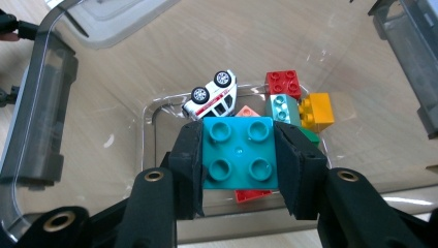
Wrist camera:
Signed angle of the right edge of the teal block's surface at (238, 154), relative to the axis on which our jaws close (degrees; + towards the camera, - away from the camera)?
3
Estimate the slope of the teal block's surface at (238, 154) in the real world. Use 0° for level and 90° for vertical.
1 deg
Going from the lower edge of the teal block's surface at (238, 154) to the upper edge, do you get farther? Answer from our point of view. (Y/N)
Y
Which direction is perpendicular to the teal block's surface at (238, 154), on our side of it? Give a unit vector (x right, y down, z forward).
[-0.05, -0.39, -0.92]
